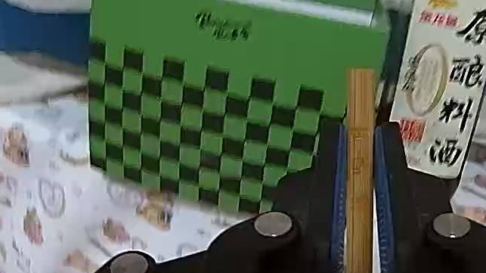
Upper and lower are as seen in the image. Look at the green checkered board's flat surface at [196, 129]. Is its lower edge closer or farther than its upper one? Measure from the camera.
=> Farther
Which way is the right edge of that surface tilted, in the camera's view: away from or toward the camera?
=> Toward
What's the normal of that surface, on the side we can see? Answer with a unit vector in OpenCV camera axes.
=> (-0.24, 0.43, -0.87)
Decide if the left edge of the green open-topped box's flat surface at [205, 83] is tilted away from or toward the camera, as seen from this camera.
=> Away
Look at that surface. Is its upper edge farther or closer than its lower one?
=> Closer
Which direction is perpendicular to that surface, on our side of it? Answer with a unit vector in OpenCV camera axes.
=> (-0.24, 0.43, -0.87)
